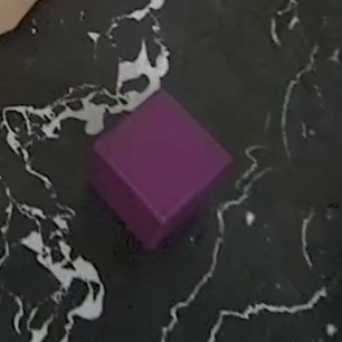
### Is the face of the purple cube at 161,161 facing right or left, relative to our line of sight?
right

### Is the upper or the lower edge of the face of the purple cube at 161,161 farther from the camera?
upper

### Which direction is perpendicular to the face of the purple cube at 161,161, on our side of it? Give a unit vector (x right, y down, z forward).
(0.18, -0.36, -0.92)

